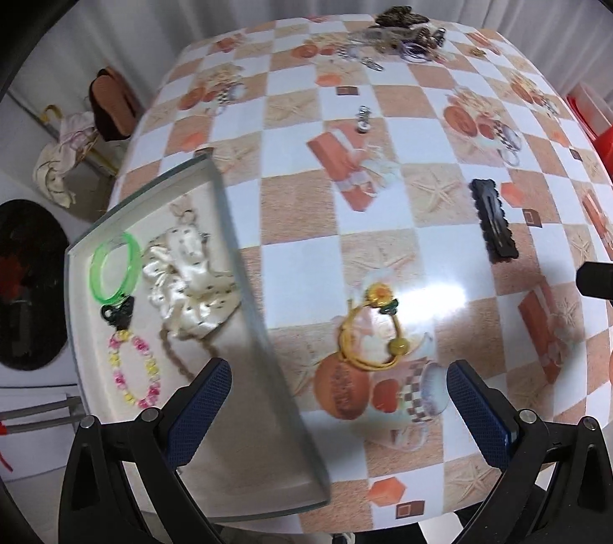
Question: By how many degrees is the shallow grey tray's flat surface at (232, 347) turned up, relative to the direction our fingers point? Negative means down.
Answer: 26

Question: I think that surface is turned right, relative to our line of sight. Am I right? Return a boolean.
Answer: False

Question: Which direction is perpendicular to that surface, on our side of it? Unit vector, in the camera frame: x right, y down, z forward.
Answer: [-0.09, -0.24, -0.97]

